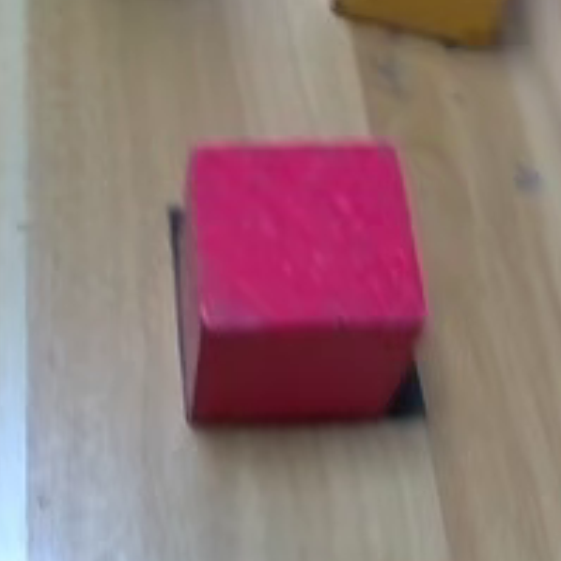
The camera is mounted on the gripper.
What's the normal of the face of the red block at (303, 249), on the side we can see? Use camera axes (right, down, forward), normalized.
[0.11, -0.53, -0.84]
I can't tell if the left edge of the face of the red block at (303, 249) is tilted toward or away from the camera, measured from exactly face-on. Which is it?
toward
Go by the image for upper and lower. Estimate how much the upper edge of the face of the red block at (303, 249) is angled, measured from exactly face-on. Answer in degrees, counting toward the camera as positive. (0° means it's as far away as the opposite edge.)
-34
